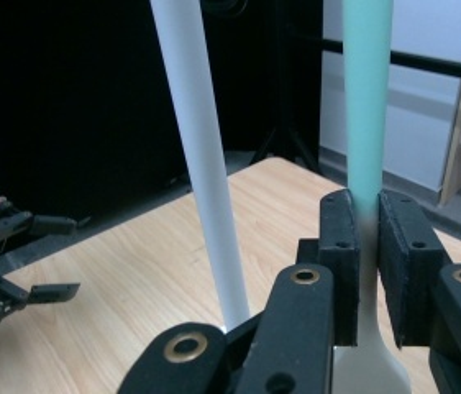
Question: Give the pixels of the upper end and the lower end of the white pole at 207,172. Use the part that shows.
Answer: 172,0 and 239,326

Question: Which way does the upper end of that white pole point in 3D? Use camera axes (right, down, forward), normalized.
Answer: [-0.14, -0.83, -0.54]

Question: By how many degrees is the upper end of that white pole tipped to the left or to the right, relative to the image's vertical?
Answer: 12° left

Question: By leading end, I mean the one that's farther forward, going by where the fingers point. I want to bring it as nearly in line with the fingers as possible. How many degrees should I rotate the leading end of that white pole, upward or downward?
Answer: Turn it 73° up

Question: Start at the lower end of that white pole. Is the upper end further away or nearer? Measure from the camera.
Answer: Nearer

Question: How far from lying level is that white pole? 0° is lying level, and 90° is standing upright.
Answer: 90°

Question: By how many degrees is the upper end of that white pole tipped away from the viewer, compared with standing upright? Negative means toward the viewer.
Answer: 0

